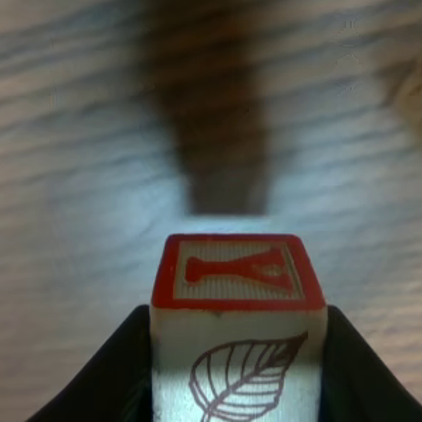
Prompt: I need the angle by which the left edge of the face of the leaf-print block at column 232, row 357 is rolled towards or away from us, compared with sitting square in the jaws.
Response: towards by 1 deg

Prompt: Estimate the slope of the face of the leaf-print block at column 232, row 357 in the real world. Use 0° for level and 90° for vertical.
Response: 16 deg

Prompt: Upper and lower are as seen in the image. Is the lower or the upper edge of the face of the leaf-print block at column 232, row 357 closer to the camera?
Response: upper

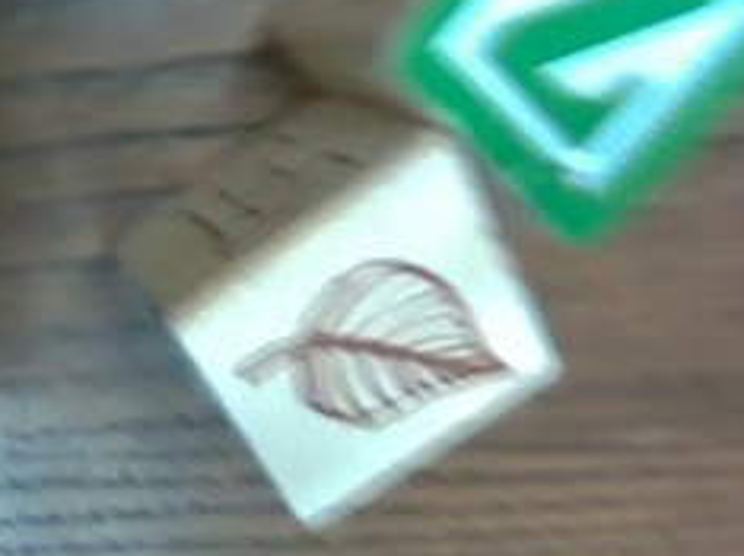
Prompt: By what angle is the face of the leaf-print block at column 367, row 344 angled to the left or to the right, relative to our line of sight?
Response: right by 25 deg

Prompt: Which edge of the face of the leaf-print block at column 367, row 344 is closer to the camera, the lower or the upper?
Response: upper

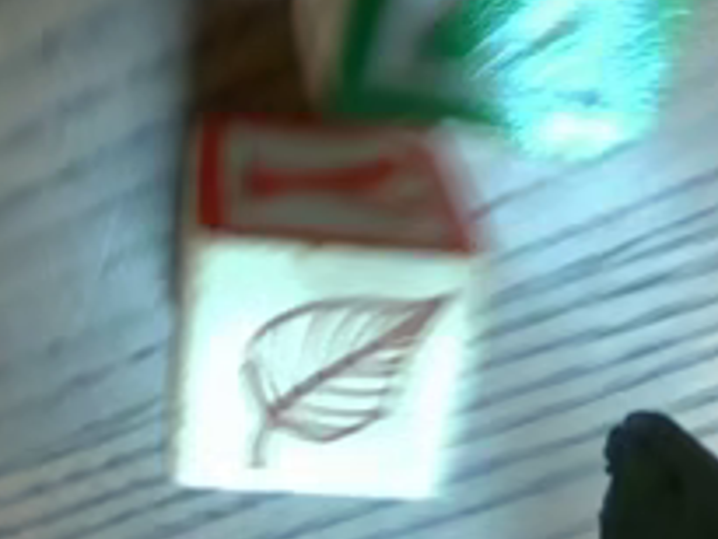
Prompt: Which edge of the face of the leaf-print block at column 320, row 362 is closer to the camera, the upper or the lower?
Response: upper

